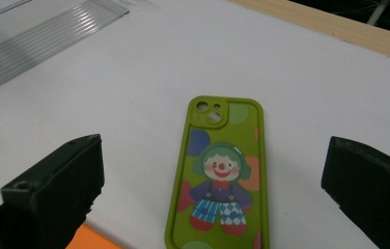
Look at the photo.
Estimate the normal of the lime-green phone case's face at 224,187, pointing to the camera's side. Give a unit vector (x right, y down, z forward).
[-0.05, -0.57, -0.82]
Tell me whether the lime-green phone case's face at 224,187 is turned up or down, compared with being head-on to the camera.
Up.
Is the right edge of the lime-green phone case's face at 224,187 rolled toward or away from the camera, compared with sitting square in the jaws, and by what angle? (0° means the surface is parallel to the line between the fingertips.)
Toward by 4 degrees.
